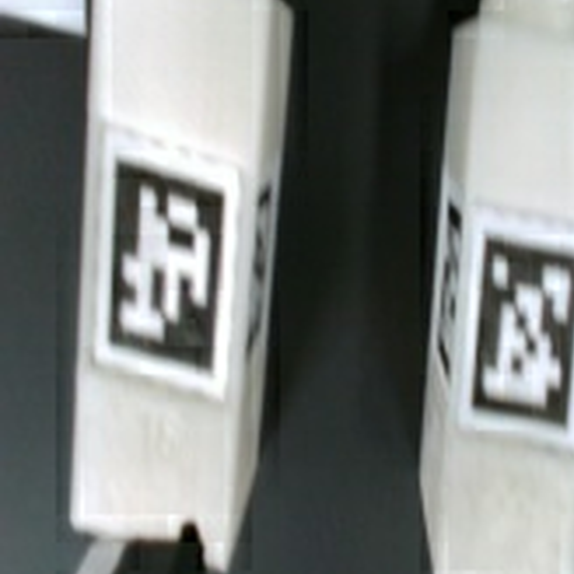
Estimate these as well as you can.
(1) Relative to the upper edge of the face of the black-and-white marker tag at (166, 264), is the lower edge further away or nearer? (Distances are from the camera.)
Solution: further away
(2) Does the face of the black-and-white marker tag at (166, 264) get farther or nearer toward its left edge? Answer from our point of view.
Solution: farther
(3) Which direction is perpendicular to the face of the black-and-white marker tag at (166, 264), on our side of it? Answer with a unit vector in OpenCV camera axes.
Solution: [-0.13, 0.20, -0.97]
